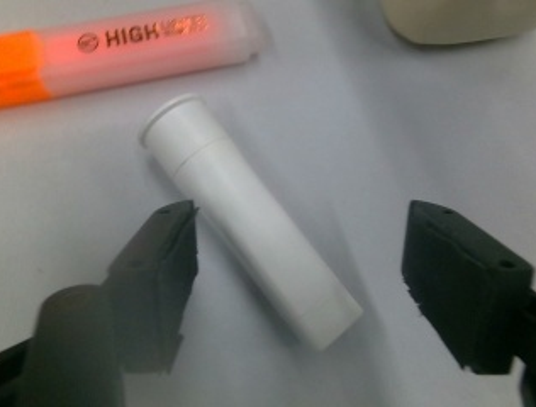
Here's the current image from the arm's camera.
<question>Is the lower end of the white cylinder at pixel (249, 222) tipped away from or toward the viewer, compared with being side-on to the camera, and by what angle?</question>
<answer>4° toward.</answer>
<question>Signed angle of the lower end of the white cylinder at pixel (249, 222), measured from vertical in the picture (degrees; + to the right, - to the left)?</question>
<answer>38</answer>
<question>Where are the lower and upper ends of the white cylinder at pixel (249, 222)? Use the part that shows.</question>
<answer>(339, 336) and (160, 108)</answer>
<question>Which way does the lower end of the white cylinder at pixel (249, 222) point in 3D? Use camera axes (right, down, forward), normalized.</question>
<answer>x=0.62, y=0.78, z=-0.08</answer>
